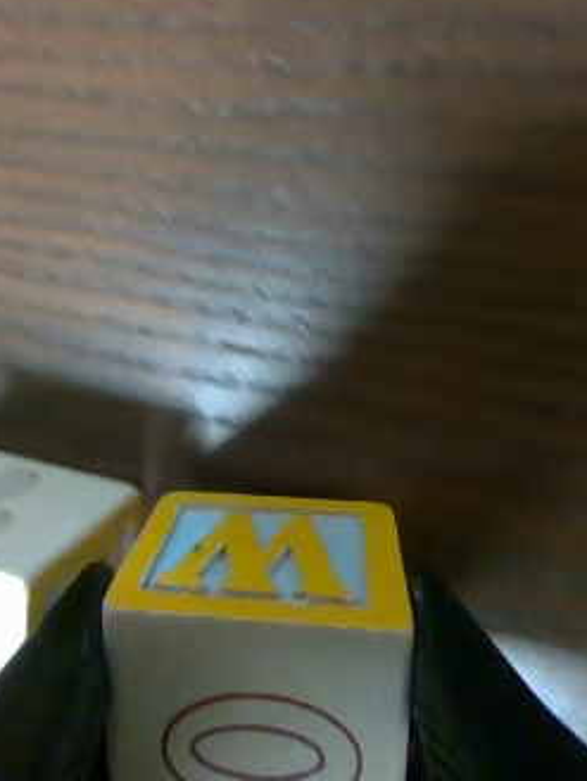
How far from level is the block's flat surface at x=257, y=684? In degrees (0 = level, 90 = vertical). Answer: 13 degrees
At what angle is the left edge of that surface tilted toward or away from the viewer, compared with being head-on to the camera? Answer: Away by 6 degrees
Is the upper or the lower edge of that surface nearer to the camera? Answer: Upper
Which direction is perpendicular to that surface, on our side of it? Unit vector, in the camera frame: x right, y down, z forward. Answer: [-0.04, 0.28, -0.96]
